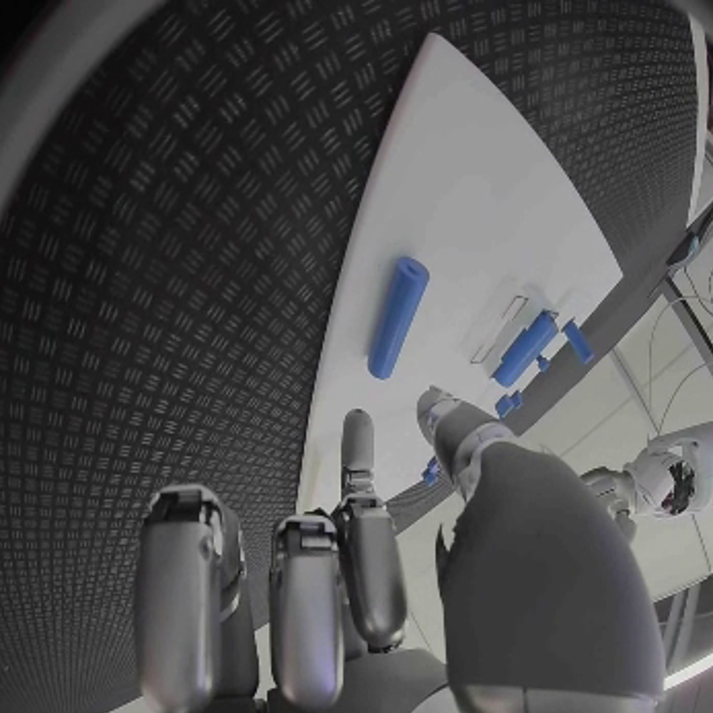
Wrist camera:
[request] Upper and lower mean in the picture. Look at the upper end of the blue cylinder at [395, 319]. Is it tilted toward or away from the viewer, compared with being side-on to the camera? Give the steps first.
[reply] Ends: upper [416, 261]; lower [376, 377]
Axis, lower to upper (right, down, forward): x=0.20, y=-0.70, z=-0.69
Result: Toward the viewer.
